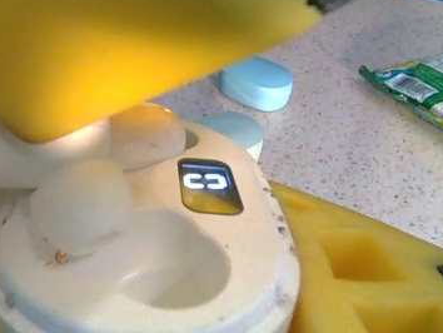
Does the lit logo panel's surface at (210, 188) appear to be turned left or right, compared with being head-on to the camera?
Right.
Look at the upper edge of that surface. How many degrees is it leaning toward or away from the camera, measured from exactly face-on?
53° away.
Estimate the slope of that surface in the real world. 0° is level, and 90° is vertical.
12°.
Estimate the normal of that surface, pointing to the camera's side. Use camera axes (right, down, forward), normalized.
(0.27, -0.79, -0.55)
